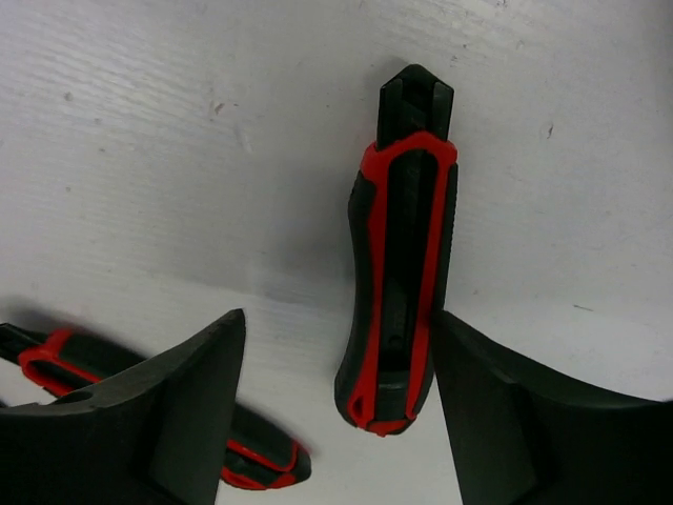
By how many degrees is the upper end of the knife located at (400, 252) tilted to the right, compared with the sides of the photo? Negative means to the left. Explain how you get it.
Ends: upper (422, 65); lower (378, 435)
Result: 7
